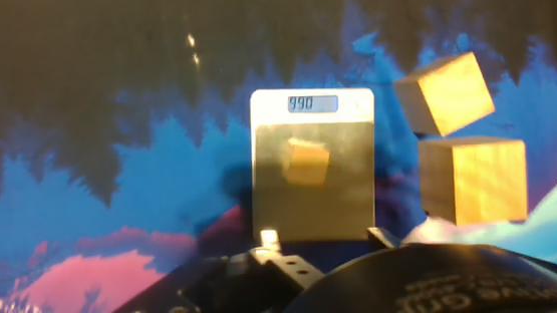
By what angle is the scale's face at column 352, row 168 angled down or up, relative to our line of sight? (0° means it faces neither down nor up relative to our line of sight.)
8° down
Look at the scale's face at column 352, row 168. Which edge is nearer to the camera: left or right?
left
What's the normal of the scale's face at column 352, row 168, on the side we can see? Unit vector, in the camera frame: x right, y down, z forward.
[0.16, 0.10, -0.98]
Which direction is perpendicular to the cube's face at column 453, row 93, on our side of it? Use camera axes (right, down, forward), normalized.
[0.11, 0.12, -0.99]
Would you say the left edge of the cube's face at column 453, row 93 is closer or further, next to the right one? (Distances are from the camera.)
closer
